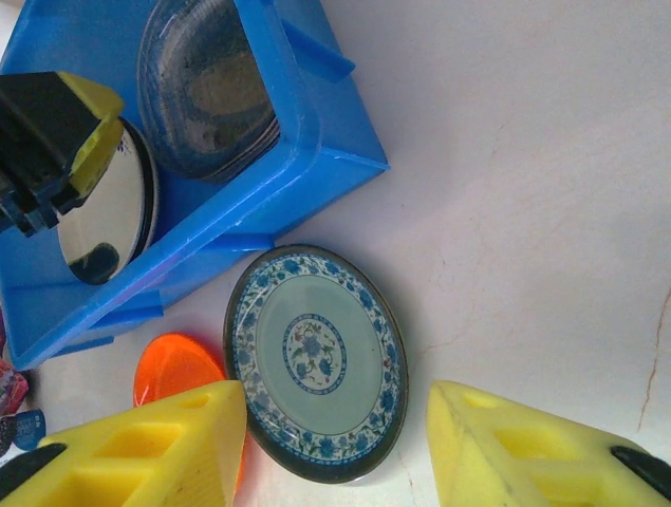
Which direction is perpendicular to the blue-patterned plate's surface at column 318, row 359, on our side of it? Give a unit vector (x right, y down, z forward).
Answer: (-0.58, 0.03, -0.81)
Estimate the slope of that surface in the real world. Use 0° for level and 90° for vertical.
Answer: 0°
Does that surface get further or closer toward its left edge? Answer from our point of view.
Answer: Further
